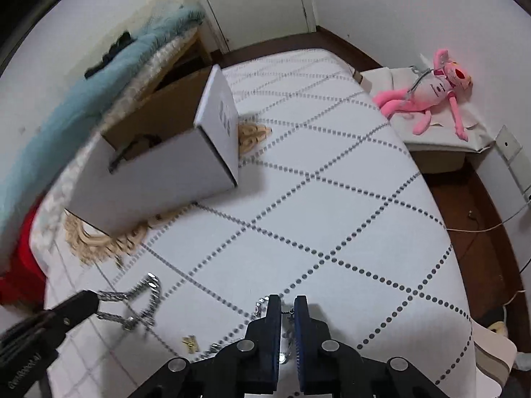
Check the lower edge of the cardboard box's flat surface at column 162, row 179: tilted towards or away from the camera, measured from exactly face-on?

Away from the camera

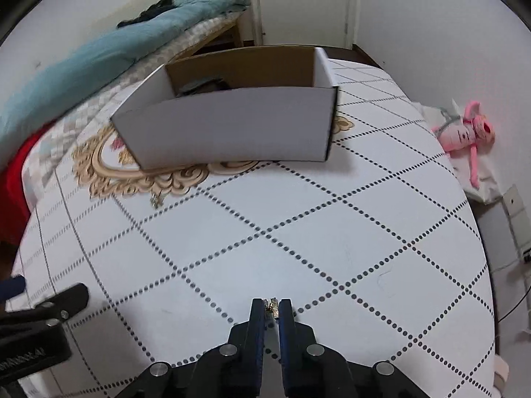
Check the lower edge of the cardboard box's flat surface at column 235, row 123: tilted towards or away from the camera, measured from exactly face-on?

Away from the camera

